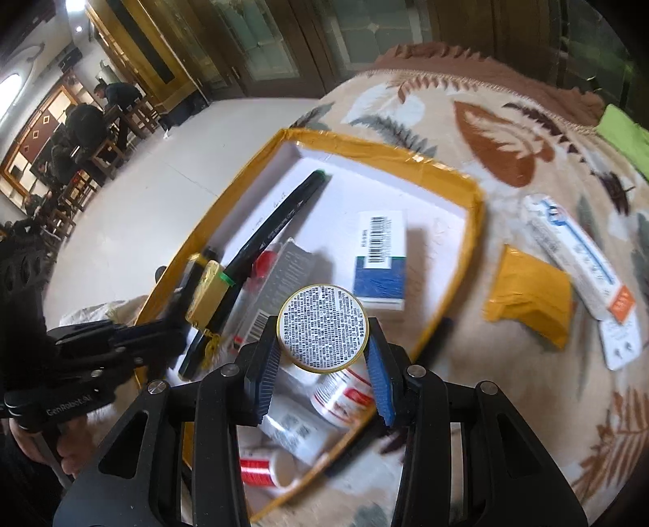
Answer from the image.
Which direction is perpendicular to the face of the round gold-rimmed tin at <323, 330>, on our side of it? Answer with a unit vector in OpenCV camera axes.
(0.05, -0.45, -0.89)

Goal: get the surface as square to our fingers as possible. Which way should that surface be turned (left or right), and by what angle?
Turn it left by 3°.

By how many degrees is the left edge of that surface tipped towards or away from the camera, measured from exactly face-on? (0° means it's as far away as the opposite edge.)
Towards the camera by 2°.

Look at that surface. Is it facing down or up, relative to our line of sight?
Up.

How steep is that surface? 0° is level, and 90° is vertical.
20°.

